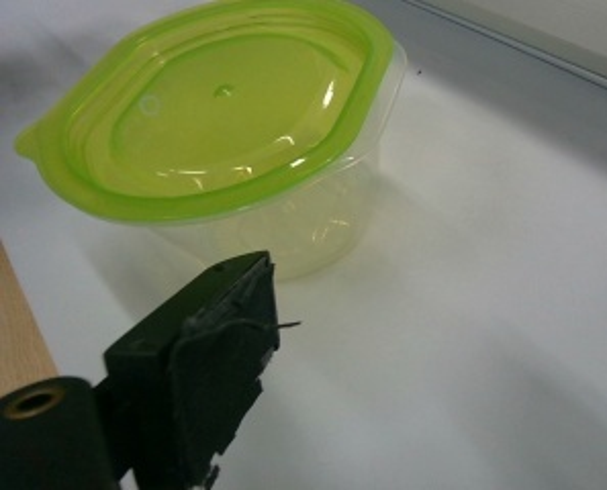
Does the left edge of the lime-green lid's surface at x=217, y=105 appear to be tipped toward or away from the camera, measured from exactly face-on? Away.
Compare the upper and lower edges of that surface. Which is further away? Upper.
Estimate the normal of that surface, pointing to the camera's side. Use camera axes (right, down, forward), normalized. (-0.32, -0.50, -0.80)
